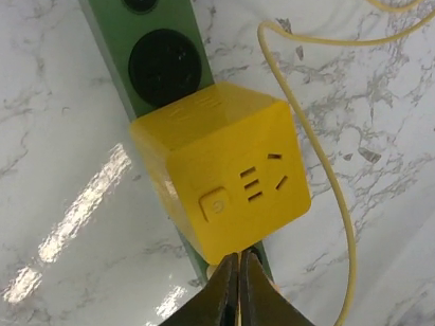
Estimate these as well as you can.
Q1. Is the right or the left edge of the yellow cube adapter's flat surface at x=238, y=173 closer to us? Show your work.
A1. Normal (right, down, forward): [0.43, 0.30, -0.85]
Result: Left

